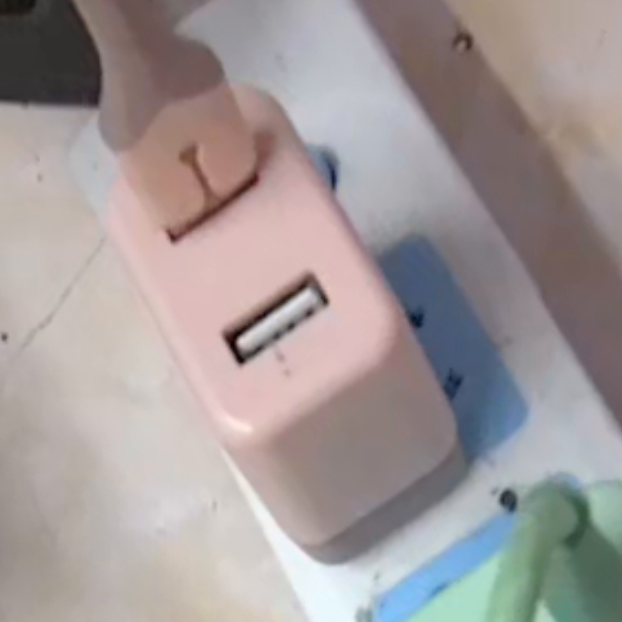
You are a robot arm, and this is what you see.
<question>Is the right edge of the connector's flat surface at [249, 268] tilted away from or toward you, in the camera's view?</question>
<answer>Toward.</answer>
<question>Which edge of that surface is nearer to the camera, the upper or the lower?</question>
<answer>Lower.</answer>
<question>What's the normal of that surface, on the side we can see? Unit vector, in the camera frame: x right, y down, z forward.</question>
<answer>[-0.22, -0.39, -0.90]</answer>
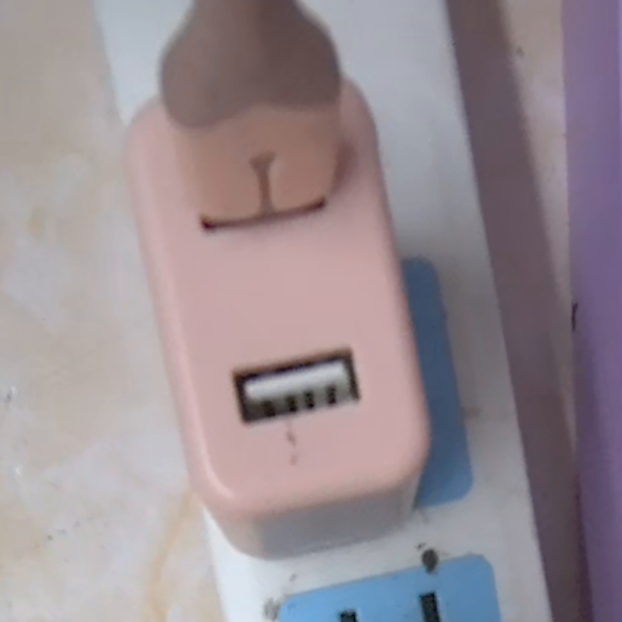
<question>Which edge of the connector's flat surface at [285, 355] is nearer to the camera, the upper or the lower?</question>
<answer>Lower.</answer>
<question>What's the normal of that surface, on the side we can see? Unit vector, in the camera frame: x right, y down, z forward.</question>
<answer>[-0.02, -0.24, -0.97]</answer>
